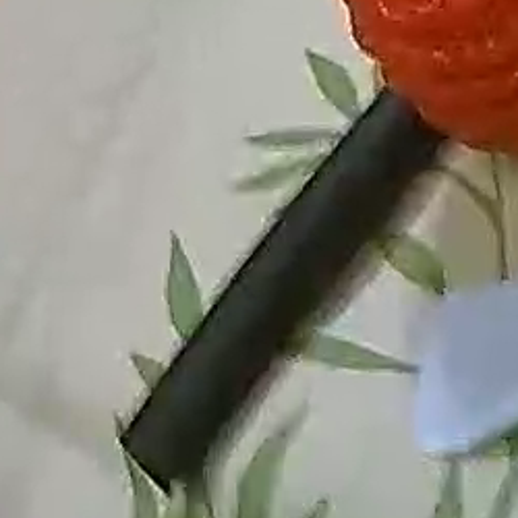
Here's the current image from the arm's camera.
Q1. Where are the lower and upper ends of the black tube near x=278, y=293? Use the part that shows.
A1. x=145, y=478 and x=423, y=114

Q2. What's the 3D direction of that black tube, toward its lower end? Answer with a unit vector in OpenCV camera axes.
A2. x=-0.66, y=0.75, z=-0.05

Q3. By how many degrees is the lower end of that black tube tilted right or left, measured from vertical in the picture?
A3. left by 37 degrees

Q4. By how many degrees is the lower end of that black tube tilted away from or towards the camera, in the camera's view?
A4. towards the camera by 2 degrees

